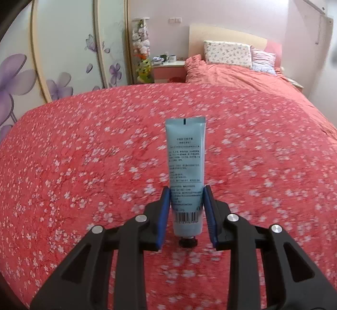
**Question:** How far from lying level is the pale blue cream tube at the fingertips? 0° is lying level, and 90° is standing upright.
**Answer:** 47°

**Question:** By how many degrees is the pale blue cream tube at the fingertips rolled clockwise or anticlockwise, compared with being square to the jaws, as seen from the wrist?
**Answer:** anticlockwise by 3°

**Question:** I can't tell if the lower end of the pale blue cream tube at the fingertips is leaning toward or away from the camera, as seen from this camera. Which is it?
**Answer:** away

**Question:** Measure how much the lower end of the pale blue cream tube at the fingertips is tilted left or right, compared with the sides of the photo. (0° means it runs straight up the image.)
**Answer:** right by 3°

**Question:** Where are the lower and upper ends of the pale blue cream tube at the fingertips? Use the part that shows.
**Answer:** [190, 246] and [183, 117]

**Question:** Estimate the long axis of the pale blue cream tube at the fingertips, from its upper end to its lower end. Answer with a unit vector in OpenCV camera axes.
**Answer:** [0.06, 1.00, 0.08]

